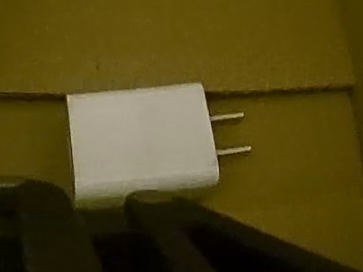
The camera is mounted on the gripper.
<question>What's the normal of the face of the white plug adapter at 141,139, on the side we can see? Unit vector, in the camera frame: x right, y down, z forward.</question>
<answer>x=0.17, y=-0.44, z=-0.88</answer>
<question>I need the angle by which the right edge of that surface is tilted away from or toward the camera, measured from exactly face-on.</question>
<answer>8 degrees away</answer>
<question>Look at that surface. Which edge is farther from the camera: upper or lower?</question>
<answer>upper</answer>
